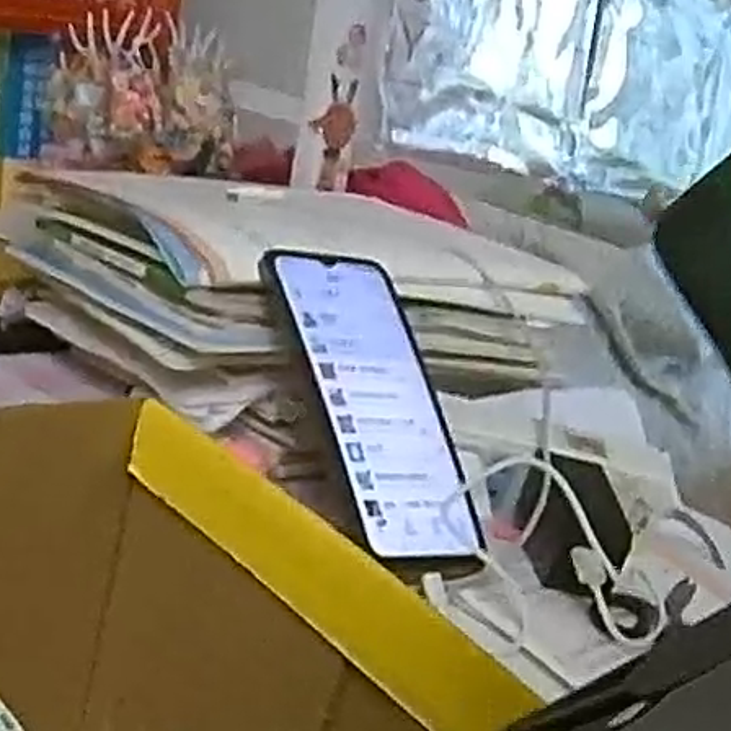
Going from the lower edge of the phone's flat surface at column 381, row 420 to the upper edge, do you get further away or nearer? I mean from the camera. further away
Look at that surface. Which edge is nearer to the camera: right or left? the left edge
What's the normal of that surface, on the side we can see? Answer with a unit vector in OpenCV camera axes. x=0.56, y=-0.49, z=-0.67
